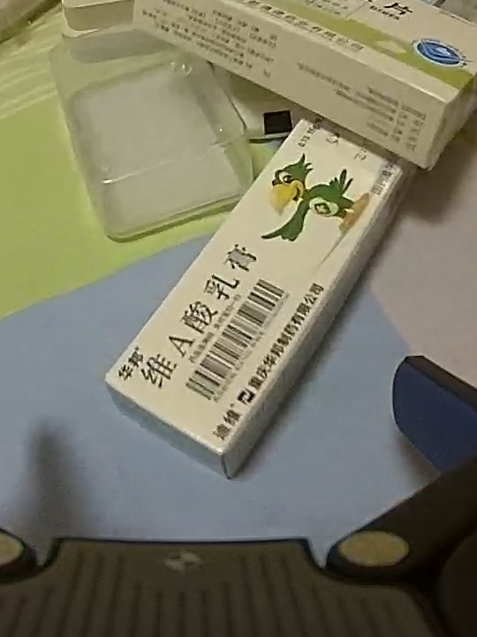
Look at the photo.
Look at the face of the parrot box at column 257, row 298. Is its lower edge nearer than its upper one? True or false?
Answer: True
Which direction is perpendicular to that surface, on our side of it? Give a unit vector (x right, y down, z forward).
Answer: [-0.04, -0.44, -0.90]
